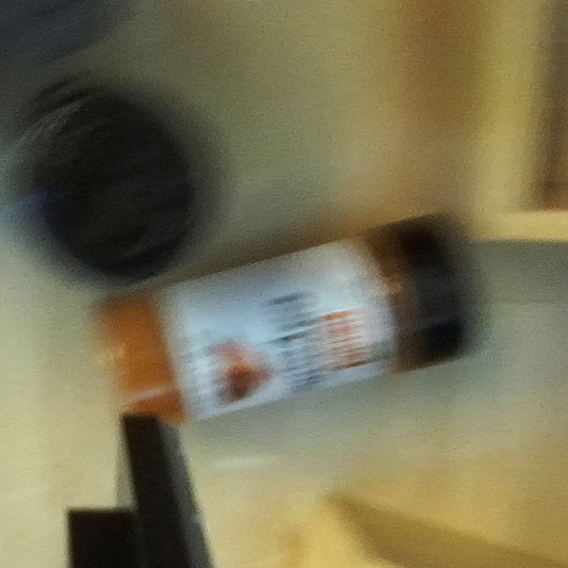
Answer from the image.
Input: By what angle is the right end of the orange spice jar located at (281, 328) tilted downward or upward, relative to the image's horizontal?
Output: 15 deg upward
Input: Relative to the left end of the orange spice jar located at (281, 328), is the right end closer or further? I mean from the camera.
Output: Further
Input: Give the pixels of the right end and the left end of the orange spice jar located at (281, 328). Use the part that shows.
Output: (466, 278) and (109, 375)
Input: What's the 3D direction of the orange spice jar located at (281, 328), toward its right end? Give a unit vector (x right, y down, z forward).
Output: x=0.95, y=-0.25, z=0.18
